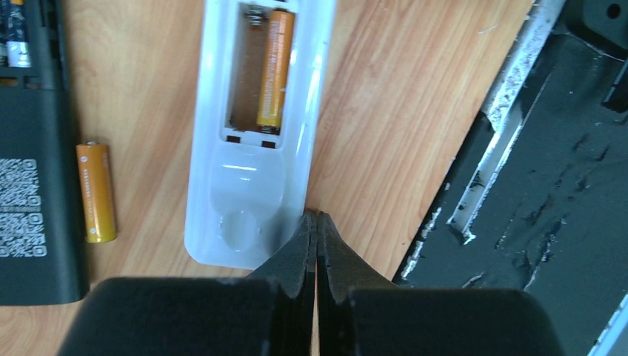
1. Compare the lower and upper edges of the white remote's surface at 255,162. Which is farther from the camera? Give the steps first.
Normal (right, down, forward): [0.06, 0.22, -0.97]
Result: The lower edge
